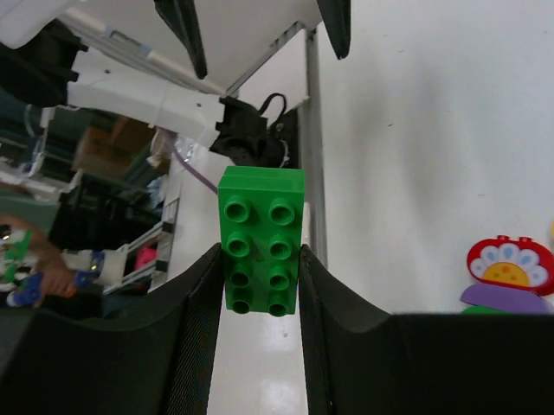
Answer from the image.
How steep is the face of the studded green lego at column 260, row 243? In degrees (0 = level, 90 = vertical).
67°
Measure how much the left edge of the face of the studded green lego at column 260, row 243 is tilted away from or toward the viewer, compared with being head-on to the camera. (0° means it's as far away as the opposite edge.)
Away by 5°
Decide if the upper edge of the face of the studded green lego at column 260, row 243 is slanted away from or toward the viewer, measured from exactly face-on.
Toward
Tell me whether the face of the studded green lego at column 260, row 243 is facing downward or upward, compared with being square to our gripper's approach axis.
Up
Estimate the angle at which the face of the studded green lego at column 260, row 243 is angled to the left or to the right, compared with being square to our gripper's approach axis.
Left by 2°
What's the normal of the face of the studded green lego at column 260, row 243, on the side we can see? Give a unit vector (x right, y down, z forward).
[-0.04, 0.49, -0.87]
